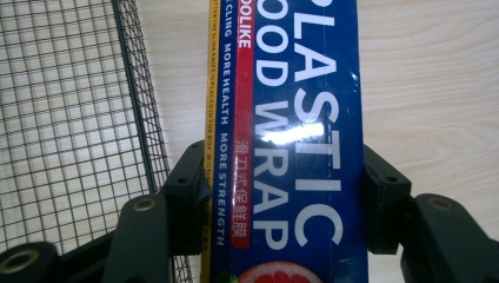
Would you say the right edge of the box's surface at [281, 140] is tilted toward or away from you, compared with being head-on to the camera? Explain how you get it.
Normal (right, down, forward): [0.13, -0.17, -0.98]
Result: Away from me
